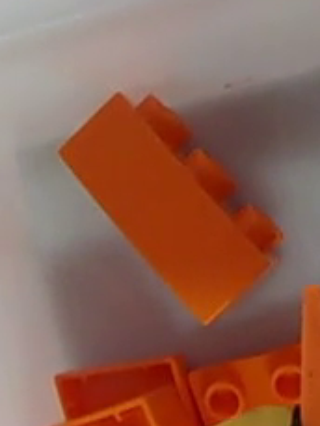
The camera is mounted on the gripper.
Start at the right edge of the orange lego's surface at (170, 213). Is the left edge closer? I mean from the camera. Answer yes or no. No
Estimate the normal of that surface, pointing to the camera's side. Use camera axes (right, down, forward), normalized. (-0.26, -0.02, -0.97)
